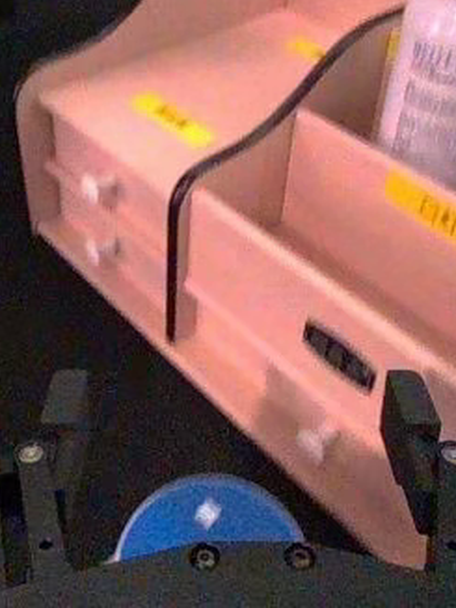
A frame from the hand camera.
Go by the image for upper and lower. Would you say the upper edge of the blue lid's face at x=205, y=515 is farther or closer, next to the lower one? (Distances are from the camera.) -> farther
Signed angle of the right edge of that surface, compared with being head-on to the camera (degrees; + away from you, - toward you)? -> 3
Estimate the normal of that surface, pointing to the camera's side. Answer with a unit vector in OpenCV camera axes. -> [0.06, -0.65, -0.75]
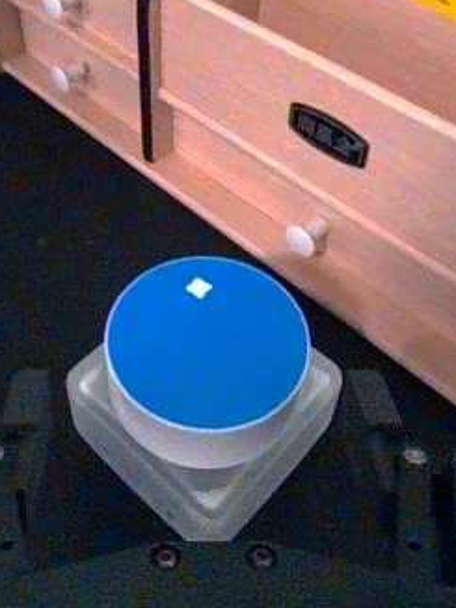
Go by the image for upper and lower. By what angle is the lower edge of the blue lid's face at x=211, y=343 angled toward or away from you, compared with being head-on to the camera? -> 33° toward me
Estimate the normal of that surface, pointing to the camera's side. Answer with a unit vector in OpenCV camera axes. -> [0.03, -0.59, -0.81]
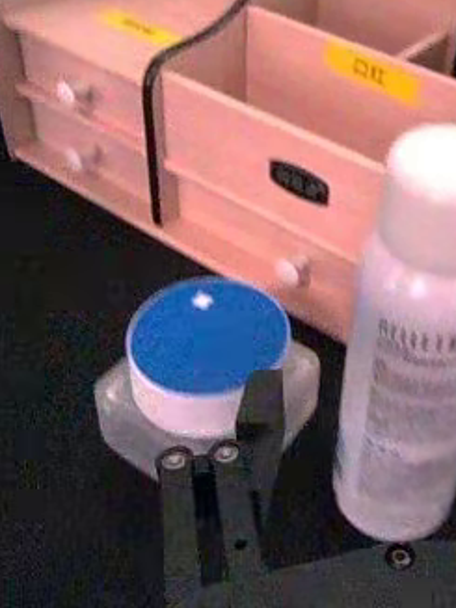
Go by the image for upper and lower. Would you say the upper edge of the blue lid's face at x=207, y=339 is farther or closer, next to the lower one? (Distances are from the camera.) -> farther
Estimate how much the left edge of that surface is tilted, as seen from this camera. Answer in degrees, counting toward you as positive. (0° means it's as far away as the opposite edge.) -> -4
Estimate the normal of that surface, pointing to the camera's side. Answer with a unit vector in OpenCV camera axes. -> [-0.04, -0.71, -0.70]
